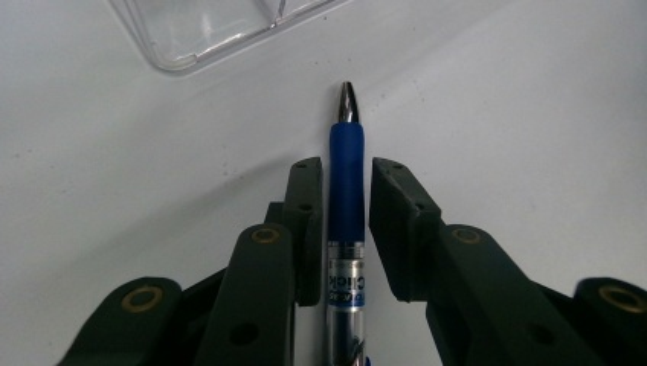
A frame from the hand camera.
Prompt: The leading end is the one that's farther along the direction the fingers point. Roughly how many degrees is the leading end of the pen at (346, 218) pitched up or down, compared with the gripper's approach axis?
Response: up by 65 deg

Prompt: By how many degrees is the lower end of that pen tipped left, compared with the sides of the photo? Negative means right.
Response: 0

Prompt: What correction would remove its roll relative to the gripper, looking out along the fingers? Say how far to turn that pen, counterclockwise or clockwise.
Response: turn it counterclockwise by 1 deg

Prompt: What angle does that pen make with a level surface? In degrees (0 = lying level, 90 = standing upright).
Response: 1 deg

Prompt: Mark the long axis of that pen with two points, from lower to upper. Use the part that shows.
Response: (345, 365) and (347, 83)

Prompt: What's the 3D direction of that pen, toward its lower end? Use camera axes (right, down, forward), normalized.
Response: x=-0.02, y=0.99, z=-0.13

